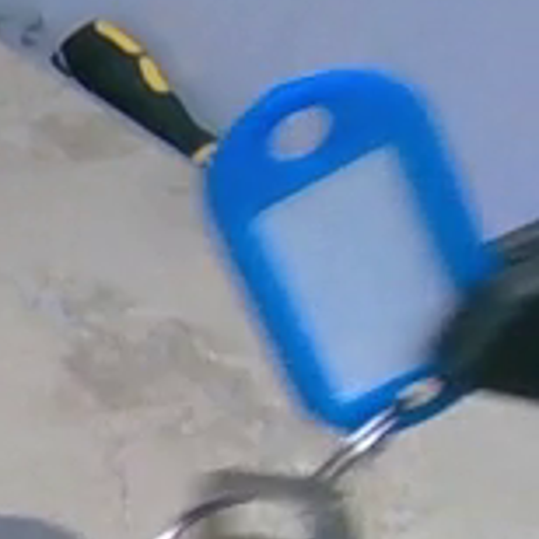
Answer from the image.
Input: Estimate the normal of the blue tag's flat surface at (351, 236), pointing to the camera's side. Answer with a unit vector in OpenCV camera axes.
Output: x=0.43, y=0.26, z=-0.86
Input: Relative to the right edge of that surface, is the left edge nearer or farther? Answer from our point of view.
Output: nearer
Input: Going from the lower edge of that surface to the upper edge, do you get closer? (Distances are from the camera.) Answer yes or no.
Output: yes
